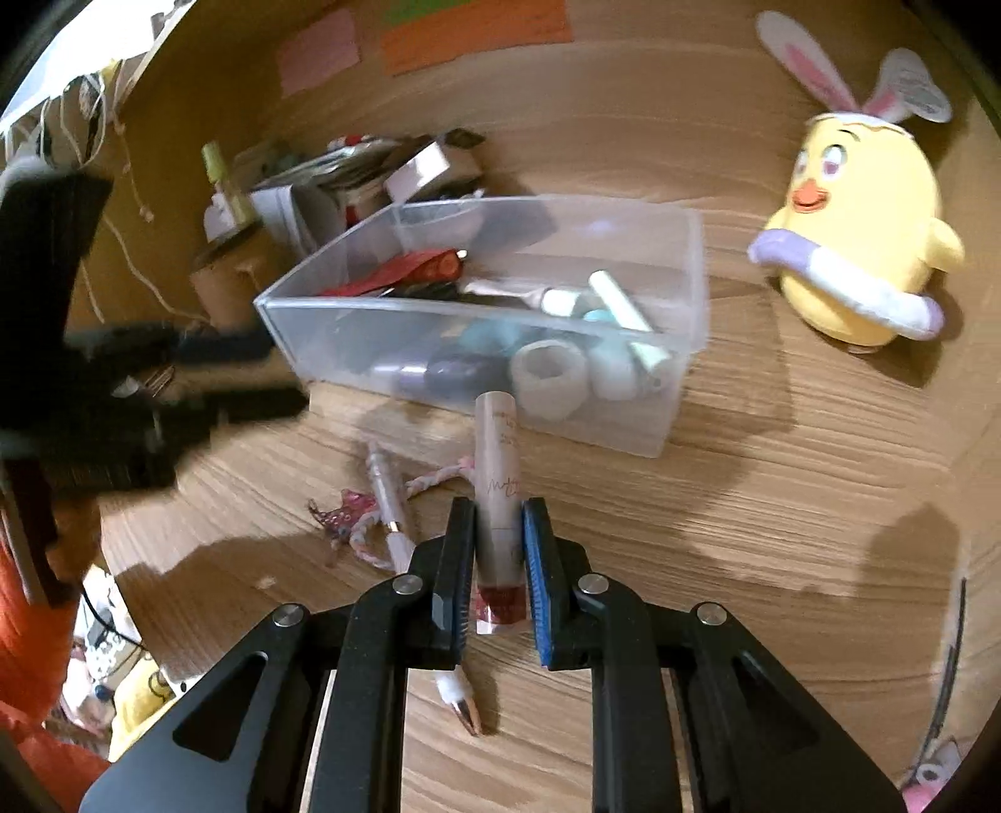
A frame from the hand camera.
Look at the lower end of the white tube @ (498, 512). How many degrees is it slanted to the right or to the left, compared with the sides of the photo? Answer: 2 deg right
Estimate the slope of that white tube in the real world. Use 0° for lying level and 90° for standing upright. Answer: 12 deg
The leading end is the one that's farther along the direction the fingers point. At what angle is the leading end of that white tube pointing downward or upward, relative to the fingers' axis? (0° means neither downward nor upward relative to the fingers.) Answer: 44 deg up
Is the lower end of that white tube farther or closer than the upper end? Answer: closer
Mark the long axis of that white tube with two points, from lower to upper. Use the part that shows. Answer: (503, 632) and (494, 391)
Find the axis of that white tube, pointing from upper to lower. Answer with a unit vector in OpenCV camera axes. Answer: x=0.04, y=0.84, z=-0.54
